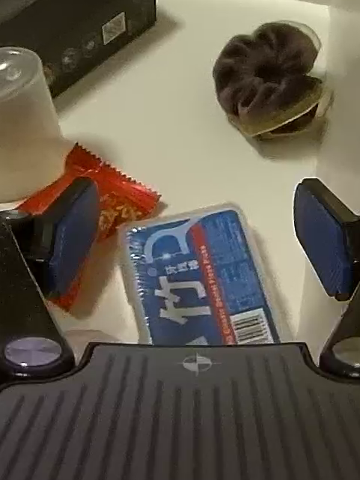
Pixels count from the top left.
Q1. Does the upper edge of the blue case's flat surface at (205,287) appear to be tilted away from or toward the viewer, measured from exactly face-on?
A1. away

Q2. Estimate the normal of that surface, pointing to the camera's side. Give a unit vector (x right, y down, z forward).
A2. [0.00, -0.41, -0.91]

